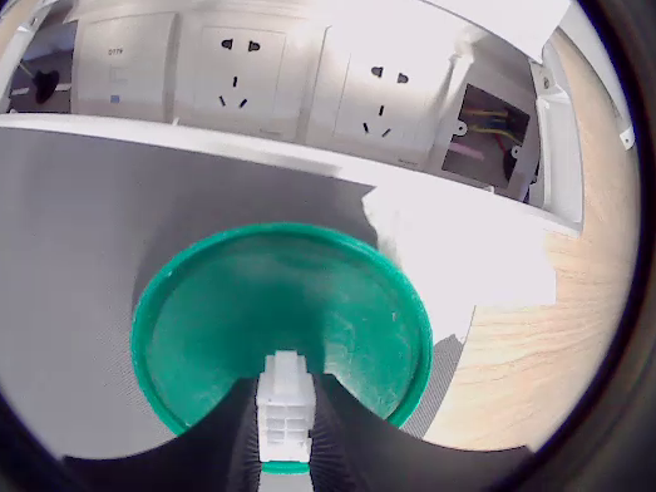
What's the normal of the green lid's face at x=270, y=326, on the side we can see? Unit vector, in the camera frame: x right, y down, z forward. (0.13, 0.04, -0.99)
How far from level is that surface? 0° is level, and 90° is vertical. 1 degree
